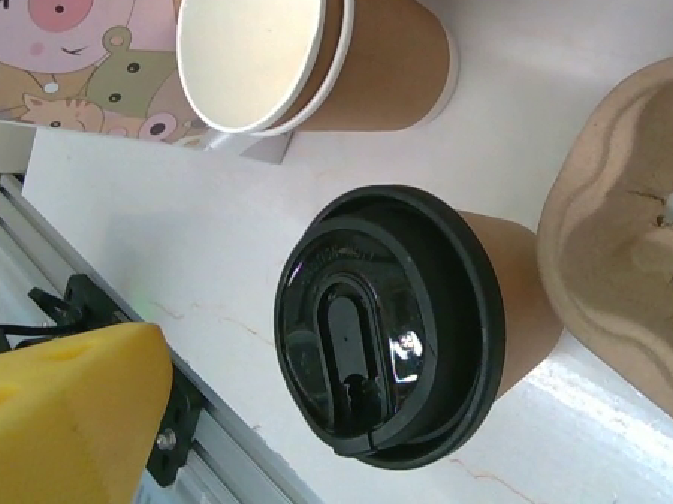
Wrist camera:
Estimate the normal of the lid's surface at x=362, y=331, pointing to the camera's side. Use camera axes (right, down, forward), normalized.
(-0.70, 0.03, -0.71)

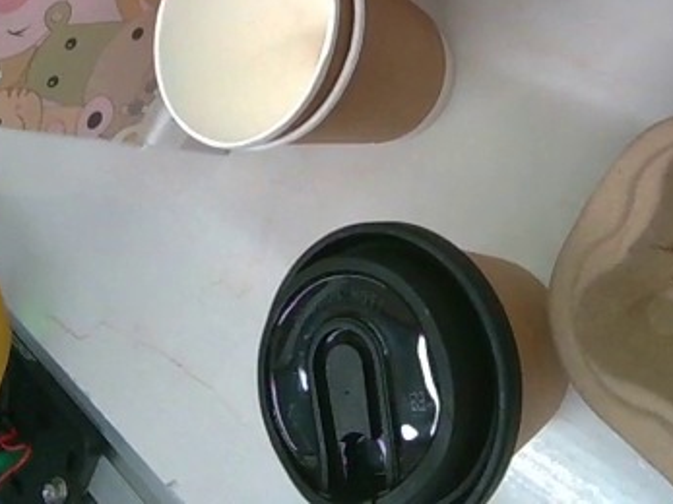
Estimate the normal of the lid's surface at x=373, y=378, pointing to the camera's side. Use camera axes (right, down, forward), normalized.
(-0.59, -0.01, -0.81)

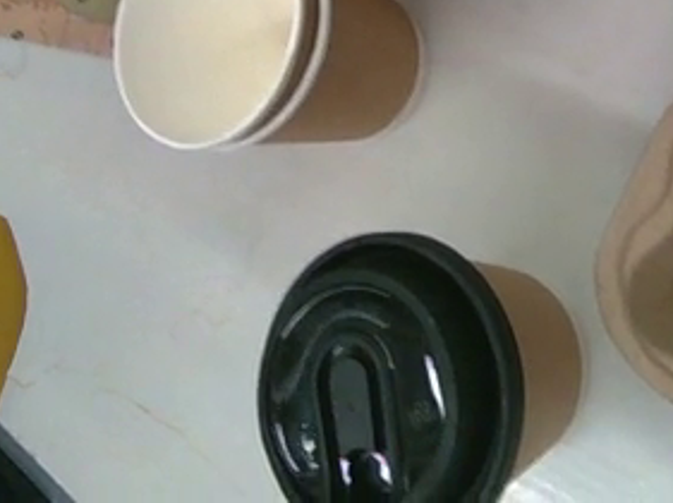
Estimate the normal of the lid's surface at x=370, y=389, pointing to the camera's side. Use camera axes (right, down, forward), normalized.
(-0.56, -0.02, -0.83)

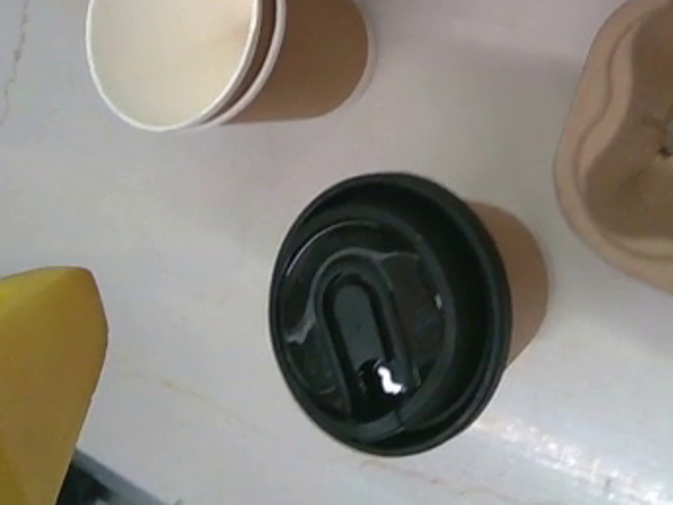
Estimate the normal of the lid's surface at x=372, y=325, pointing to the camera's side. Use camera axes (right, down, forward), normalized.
(-0.53, 0.03, -0.84)

